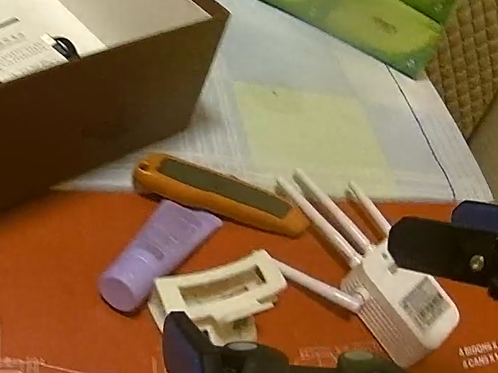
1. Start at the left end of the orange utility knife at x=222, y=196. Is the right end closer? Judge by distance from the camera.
No.
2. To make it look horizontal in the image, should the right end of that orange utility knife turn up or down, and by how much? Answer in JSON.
{"turn": "up", "degrees": 19}
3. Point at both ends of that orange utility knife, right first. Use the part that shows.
x=308, y=225 and x=135, y=167
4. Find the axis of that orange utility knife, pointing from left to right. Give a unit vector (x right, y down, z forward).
(0.91, 0.31, 0.29)
